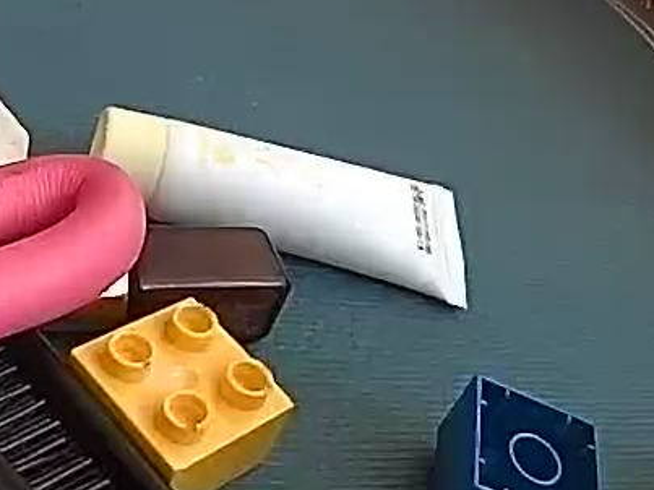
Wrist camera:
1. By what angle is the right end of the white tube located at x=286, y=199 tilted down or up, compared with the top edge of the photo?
down by 17 degrees
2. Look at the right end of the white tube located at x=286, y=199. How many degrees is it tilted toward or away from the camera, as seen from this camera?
away from the camera by 21 degrees
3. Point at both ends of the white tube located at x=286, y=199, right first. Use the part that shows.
x=480, y=262 and x=91, y=142
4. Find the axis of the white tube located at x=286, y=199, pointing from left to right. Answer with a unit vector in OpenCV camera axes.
x=0.88, y=0.26, z=0.40
